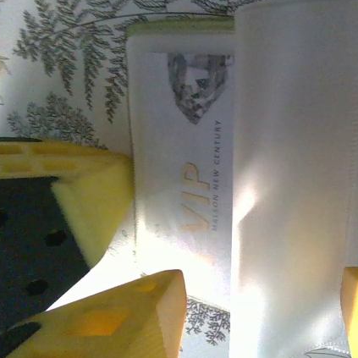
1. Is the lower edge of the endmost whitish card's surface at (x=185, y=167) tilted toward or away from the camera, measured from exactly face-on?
Away.
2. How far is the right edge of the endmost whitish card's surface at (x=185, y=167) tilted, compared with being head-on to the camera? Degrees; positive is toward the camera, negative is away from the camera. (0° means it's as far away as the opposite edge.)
39
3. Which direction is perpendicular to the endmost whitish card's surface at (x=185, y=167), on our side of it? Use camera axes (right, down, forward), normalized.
[-0.63, 0.25, -0.73]
